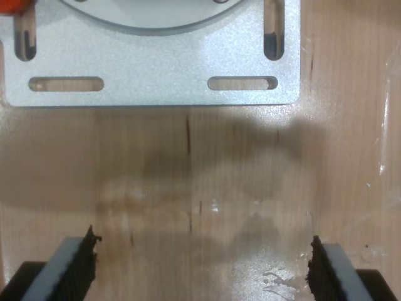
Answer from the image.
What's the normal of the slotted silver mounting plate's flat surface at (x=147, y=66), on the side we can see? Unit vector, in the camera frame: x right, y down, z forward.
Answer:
(0.02, 0.11, -0.99)
